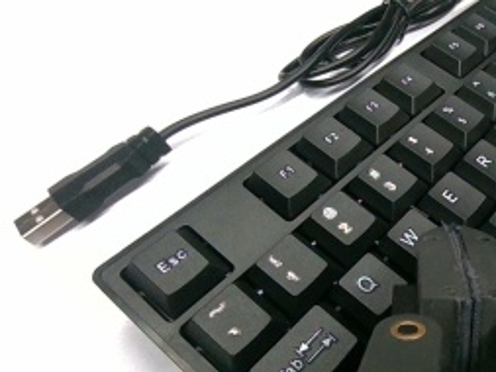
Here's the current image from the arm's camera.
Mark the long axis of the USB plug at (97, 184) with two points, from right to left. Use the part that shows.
(158, 136) and (26, 238)
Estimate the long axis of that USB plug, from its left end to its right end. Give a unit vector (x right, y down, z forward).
x=0.70, y=-0.68, z=0.21
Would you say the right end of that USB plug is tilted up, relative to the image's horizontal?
yes
